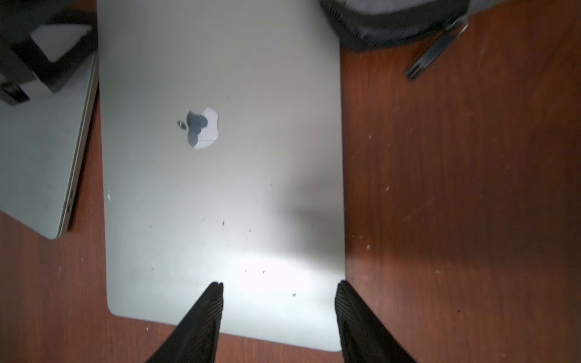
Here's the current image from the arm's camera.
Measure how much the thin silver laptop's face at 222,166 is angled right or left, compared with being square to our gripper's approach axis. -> Left by 16 degrees.
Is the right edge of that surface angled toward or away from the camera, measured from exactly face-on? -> Toward.
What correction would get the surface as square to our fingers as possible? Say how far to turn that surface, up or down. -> Turn it down by 24 degrees.
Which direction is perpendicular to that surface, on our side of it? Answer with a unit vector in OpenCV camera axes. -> [-0.23, 0.04, -0.97]
